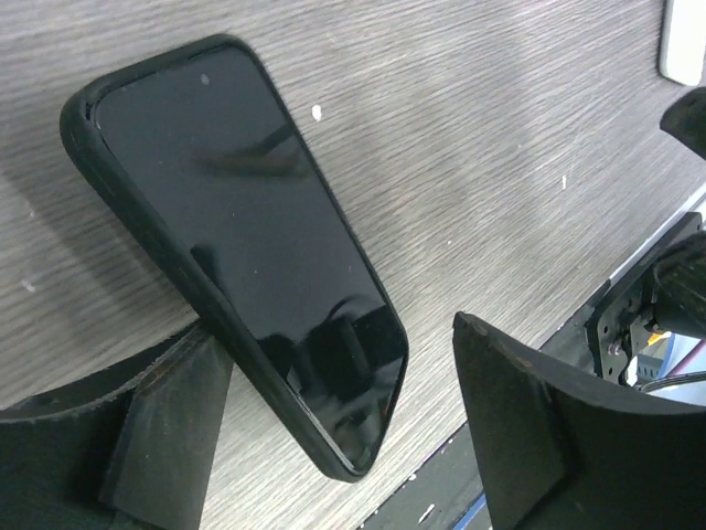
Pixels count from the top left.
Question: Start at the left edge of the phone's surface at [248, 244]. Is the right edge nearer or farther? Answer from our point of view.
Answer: Farther

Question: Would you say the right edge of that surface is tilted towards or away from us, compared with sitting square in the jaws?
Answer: Away

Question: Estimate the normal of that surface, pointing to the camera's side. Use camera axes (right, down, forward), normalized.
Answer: [0.71, -0.09, -0.70]

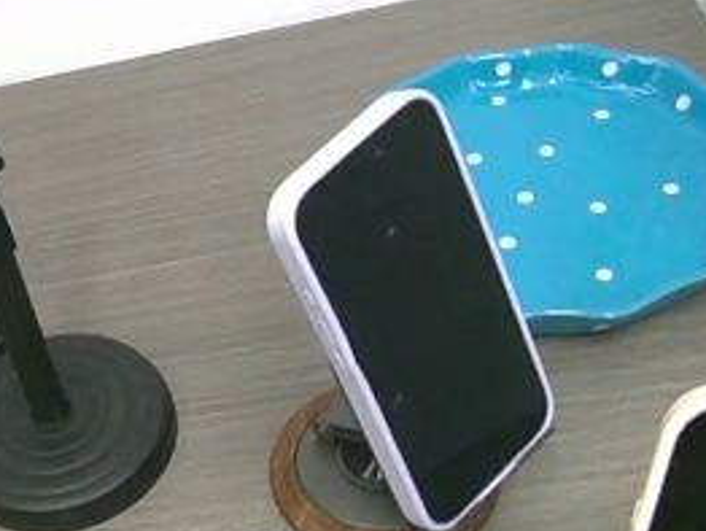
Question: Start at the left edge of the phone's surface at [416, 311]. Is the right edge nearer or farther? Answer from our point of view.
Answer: Farther

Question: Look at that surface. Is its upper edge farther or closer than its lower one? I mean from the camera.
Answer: Closer

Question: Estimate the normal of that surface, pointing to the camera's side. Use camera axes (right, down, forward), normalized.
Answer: [0.70, 0.08, -0.71]

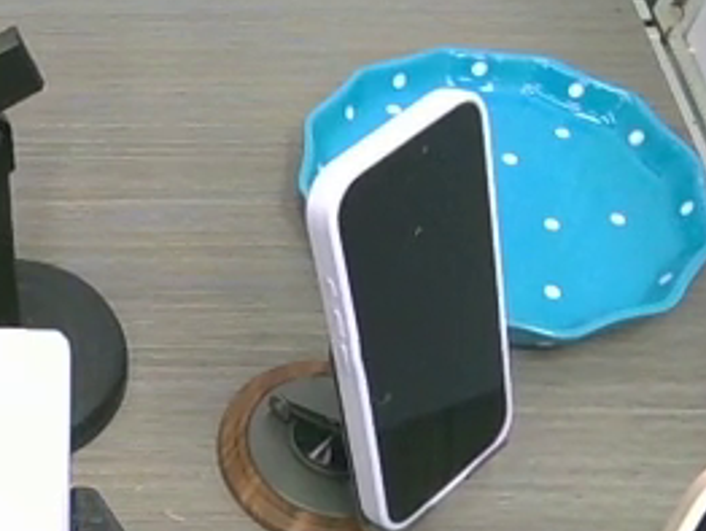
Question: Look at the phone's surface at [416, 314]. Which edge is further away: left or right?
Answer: Right

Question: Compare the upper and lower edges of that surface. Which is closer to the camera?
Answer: Upper

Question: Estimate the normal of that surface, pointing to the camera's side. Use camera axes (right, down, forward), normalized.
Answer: [0.76, 0.25, -0.60]

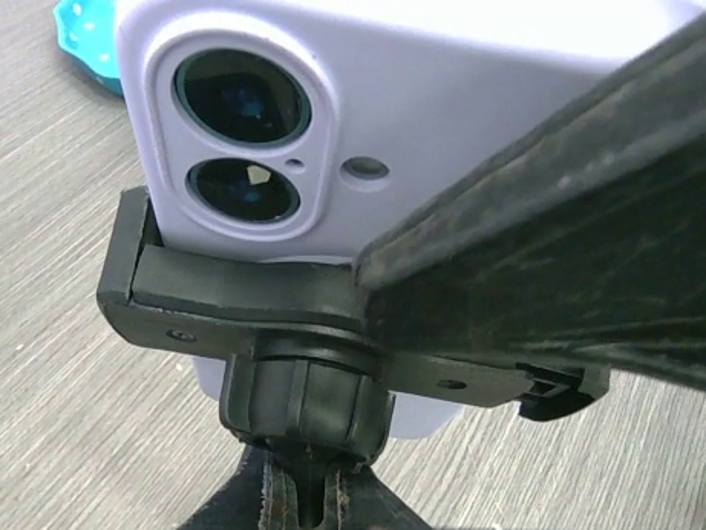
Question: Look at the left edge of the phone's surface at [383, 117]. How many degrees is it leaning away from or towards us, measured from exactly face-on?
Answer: Away by 7°

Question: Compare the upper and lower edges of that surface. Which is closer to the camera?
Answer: Upper

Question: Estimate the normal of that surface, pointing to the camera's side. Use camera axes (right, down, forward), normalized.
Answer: [-0.13, 0.79, -0.60]

